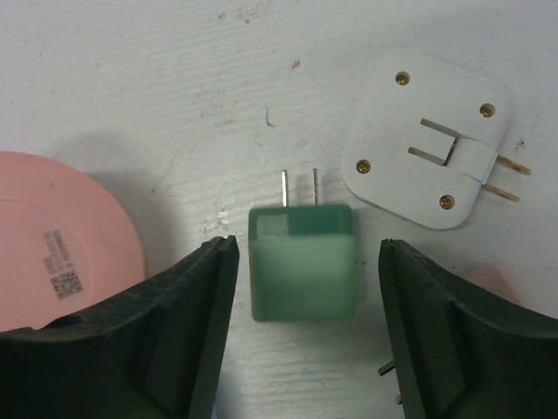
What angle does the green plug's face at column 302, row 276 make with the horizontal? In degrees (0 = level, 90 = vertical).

6°

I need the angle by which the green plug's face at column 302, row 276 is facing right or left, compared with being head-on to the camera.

7° left

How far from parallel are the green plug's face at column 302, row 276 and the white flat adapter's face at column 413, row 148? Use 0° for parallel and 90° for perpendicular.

8°

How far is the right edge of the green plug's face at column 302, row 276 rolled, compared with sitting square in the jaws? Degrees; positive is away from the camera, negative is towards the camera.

-6

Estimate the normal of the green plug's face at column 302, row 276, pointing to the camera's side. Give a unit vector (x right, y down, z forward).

x=-0.18, y=0.04, z=-0.98

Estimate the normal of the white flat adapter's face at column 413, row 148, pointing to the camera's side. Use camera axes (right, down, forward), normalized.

x=-0.23, y=-0.08, z=-0.97

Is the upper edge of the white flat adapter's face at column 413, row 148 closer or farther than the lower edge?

farther

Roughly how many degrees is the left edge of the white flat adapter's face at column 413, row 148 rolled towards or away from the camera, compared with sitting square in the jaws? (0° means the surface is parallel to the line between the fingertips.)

9° away

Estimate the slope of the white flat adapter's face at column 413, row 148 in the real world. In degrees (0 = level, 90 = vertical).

2°

